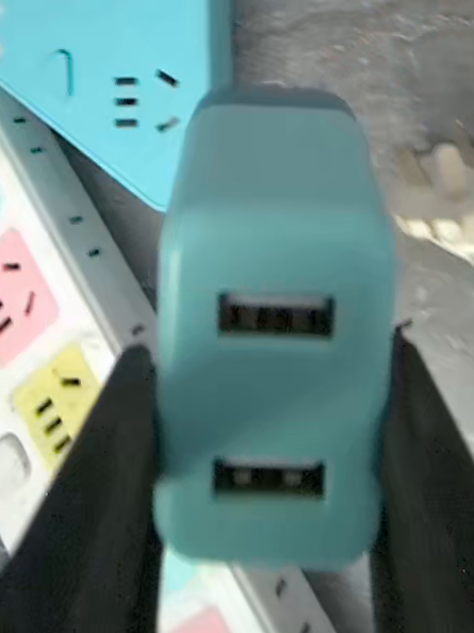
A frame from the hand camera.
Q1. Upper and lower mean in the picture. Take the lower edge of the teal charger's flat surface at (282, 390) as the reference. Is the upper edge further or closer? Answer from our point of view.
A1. closer

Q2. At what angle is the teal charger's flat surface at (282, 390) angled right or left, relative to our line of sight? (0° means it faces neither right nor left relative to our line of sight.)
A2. left by 2°

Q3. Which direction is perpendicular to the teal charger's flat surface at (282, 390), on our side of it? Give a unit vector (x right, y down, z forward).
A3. [-0.08, 0.45, -0.89]

